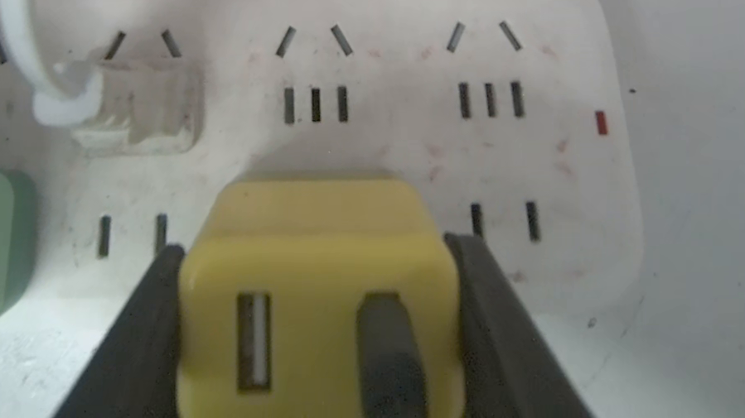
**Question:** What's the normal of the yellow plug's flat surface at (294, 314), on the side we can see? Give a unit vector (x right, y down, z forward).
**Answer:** (0.15, 0.19, -0.97)

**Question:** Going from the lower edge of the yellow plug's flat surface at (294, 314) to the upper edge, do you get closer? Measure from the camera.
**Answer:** Yep.

